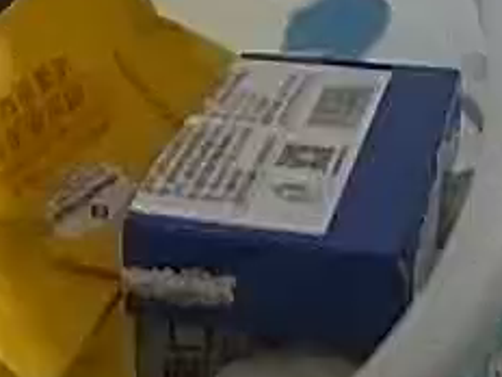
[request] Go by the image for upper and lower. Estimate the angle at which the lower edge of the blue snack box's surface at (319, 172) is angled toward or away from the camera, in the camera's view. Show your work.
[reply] Normal (right, down, forward): (0.00, -0.87, -0.50)
Result: 61° toward
